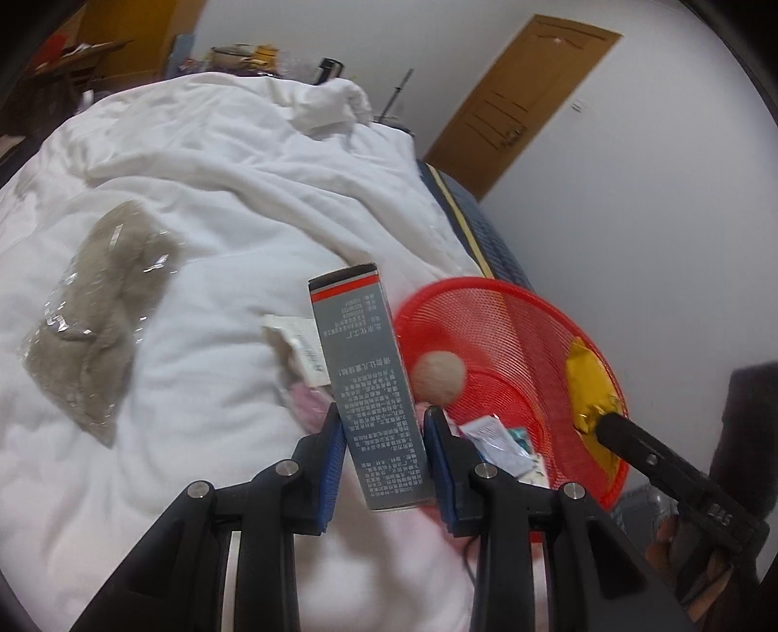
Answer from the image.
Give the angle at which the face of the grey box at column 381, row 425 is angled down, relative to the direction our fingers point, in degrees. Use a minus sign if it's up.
-17
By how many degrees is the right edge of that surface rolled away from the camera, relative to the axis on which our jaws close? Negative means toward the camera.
-7
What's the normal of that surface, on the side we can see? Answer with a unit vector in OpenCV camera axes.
(-0.09, -0.10, -0.99)
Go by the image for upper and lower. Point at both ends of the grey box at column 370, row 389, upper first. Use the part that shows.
column 341, row 269 and column 402, row 508
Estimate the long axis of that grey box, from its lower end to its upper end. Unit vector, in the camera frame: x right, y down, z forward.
(-0.25, -0.96, 0.15)
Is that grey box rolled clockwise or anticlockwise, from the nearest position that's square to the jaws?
anticlockwise
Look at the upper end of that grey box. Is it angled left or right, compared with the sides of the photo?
left
